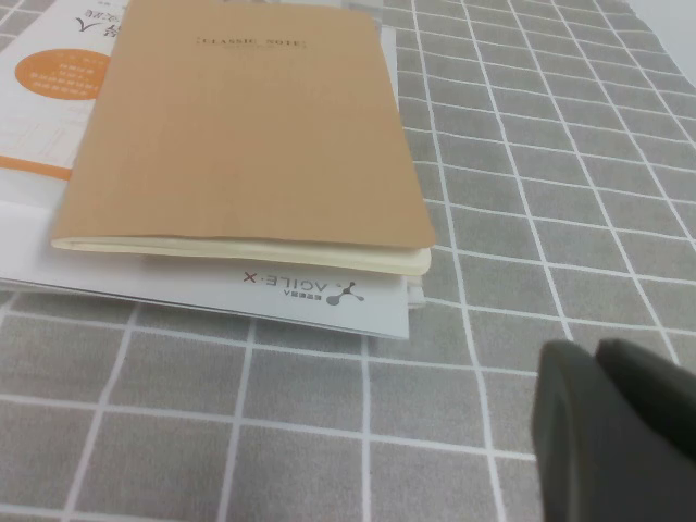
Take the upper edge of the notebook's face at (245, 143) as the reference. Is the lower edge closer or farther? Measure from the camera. Closer.
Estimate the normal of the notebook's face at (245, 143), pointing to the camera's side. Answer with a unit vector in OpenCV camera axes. x=0.13, y=-0.72, z=-0.69
